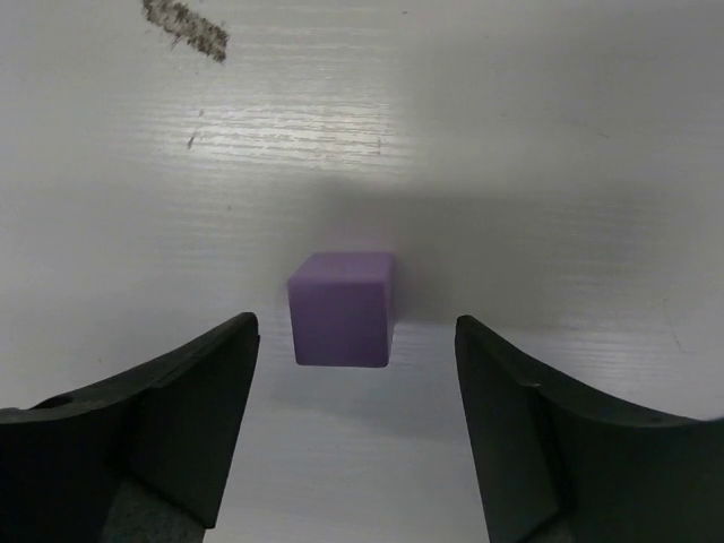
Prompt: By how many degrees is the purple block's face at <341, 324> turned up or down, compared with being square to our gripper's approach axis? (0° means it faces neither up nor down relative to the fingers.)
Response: 32° up.

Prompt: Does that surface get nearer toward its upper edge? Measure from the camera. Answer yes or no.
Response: Yes.

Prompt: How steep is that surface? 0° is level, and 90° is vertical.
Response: 0°.

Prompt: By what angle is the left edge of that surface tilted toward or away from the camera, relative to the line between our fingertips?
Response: 7° away from the camera.

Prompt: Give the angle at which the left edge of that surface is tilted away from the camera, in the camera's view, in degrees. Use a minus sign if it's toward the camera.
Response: 12

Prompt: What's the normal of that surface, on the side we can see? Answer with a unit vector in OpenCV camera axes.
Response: x=-0.15, y=0.31, z=-0.94

